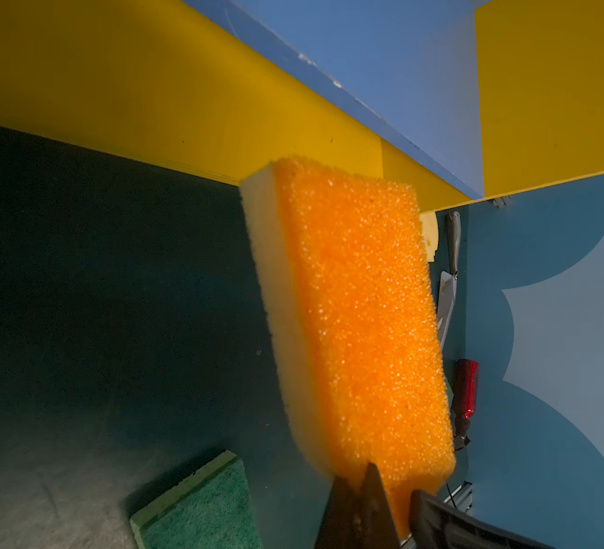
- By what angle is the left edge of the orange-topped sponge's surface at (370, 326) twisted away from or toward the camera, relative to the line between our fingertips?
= Toward by 43 degrees.
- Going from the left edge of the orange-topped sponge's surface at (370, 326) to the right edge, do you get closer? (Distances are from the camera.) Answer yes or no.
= No.
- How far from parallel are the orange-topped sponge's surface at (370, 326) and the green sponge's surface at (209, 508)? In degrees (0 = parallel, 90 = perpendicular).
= 11 degrees.
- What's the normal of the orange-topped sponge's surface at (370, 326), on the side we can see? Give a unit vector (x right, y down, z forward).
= [0.57, -0.19, -0.80]
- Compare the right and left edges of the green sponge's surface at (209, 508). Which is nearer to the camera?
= Left.
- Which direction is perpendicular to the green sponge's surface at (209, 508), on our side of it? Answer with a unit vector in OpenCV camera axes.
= [0.70, -0.07, -0.71]
